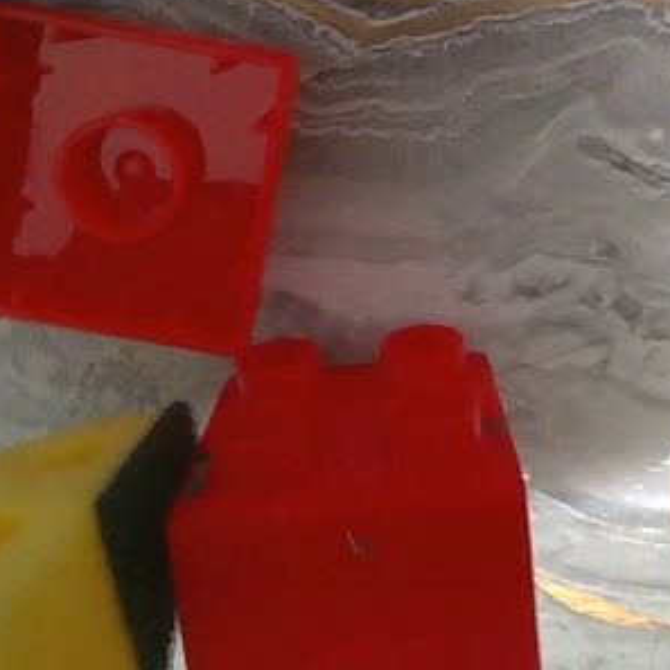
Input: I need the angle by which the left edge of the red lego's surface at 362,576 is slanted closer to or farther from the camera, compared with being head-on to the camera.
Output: 1° farther
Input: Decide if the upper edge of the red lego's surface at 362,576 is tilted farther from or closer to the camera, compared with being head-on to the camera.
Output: Closer
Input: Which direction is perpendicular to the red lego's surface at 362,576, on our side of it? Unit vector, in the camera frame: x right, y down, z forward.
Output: [-0.06, 0.37, -0.93]
